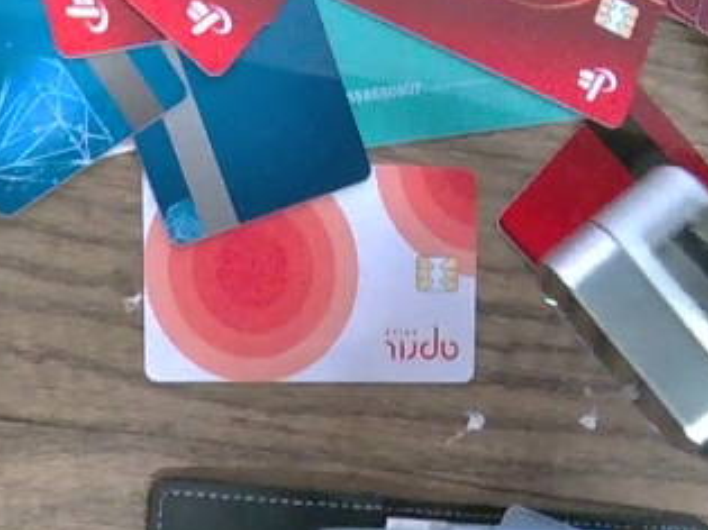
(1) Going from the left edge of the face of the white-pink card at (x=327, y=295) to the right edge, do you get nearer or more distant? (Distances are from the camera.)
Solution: More distant.
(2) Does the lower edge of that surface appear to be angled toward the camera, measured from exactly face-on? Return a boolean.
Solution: True
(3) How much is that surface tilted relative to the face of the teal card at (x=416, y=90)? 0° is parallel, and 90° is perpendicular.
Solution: 1°.
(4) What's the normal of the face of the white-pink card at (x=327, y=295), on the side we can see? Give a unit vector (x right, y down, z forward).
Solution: (0.34, -0.19, -0.92)
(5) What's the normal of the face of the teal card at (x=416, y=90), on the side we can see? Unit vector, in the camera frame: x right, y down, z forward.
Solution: (0.34, -0.18, -0.92)
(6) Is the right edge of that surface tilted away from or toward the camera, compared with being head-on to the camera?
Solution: Away.
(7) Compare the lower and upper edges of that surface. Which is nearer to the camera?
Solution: Lower.
